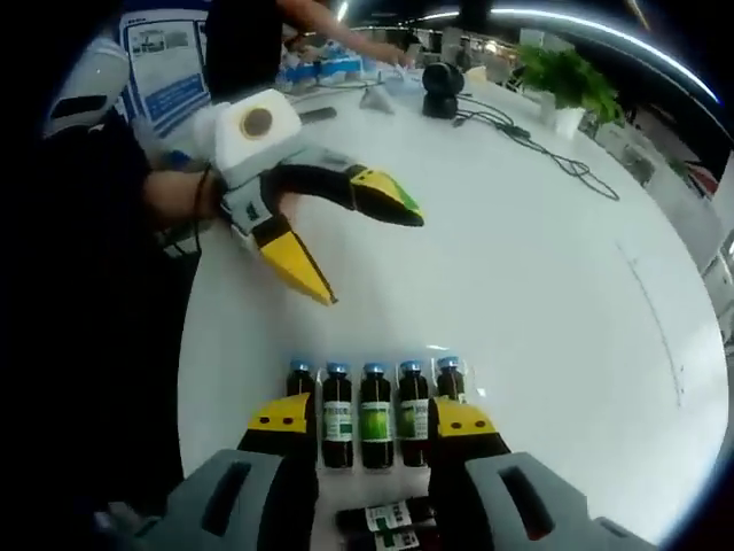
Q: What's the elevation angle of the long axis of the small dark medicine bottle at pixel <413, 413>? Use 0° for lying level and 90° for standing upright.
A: 2°
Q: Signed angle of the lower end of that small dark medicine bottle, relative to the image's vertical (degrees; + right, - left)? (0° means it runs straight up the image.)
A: 2
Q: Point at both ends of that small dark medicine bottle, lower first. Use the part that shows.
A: <414, 465> and <411, 360>
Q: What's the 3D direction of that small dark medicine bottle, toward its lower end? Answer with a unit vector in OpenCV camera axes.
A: x=-0.03, y=0.81, z=-0.59
